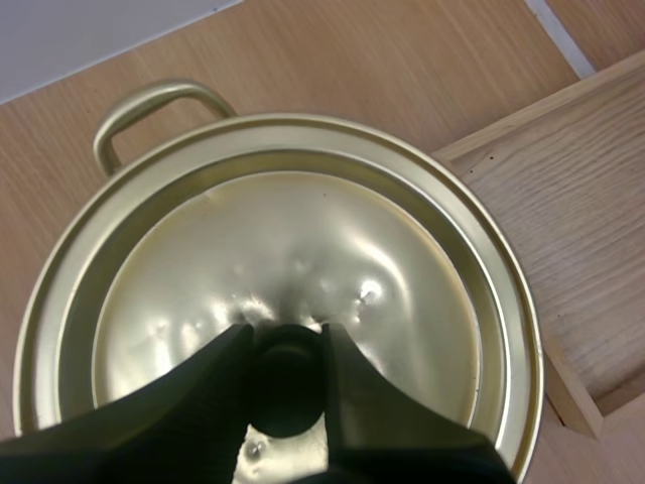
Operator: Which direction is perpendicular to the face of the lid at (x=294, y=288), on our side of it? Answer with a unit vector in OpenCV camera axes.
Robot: (0.01, -0.06, -1.00)
